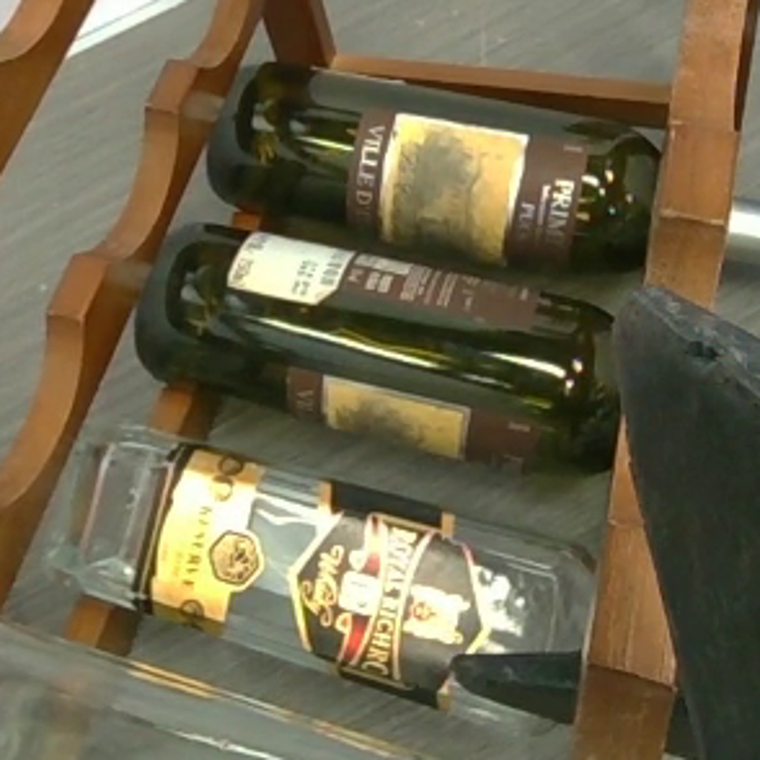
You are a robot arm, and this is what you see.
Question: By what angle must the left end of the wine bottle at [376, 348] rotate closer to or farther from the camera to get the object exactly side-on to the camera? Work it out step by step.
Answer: Ends: left [140, 292]; right [621, 405]
Axis, right to left (right, down, forward): (-0.97, -0.22, 0.12)
Result: turn it closer to the camera by 8 degrees

